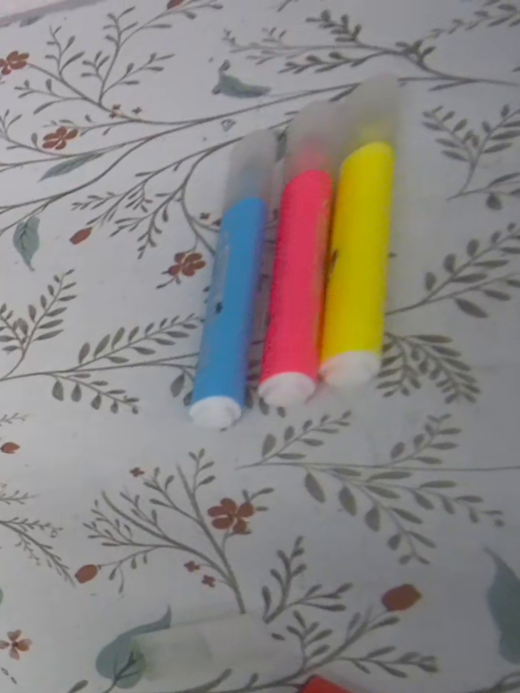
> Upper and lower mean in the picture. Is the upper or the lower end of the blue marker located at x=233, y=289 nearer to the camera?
The lower end
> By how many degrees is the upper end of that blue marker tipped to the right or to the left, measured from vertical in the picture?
8° to the right
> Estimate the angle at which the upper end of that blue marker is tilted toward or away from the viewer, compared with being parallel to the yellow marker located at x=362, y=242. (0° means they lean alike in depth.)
0°
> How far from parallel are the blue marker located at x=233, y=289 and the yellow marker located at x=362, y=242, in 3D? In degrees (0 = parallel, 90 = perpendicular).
1°
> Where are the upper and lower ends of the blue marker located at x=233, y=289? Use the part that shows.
x=254, y=132 and x=214, y=428
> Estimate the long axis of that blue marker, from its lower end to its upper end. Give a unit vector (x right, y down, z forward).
(0.01, -0.77, 0.64)
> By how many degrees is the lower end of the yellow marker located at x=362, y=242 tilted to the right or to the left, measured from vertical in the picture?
6° to the left
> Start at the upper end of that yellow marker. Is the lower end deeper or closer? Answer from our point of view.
Closer
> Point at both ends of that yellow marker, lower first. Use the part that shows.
x=347, y=388 and x=378, y=78
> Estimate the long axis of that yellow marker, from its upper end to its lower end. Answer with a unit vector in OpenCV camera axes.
(-0.03, 0.77, -0.64)
